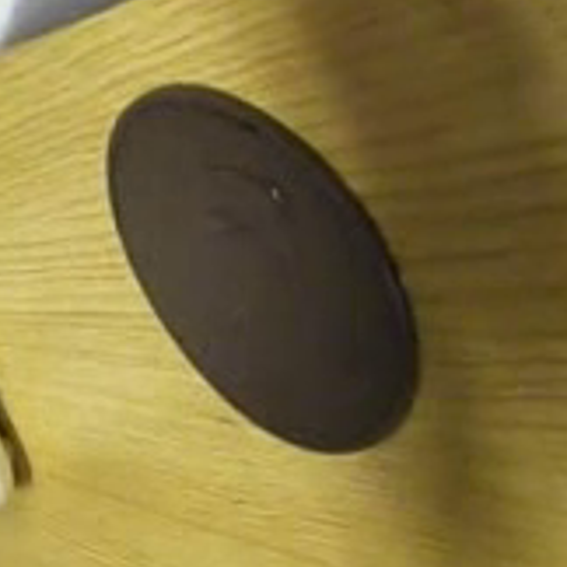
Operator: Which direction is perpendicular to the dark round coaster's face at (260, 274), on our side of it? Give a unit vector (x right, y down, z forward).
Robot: (-0.71, 0.44, -0.55)
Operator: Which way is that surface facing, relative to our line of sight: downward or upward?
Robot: Downward.
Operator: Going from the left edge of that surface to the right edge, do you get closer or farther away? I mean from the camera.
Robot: Closer.
